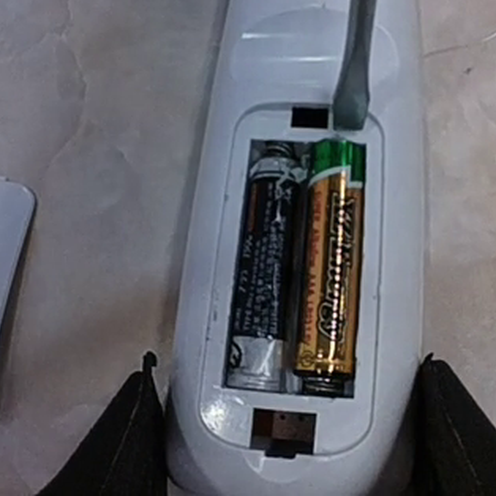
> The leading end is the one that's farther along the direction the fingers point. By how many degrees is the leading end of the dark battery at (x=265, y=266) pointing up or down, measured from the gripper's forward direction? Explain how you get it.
Ends: upper (x=277, y=141); lower (x=253, y=390)
Axis, lower to upper (right, down, forward): (0.10, -0.97, 0.23)
Fingers: (0.04, -0.63, 0.77)
Result: 37° up
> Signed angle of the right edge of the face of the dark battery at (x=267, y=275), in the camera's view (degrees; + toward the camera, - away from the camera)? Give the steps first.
Normal (right, down, forward): (-0.15, -0.24, -0.96)
Result: 7
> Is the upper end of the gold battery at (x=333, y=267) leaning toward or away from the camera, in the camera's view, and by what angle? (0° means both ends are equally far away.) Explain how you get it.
Ends: upper (x=341, y=141); lower (x=323, y=394)
Axis, lower to upper (right, down, forward): (0.11, -0.97, 0.23)
Result: 13° away
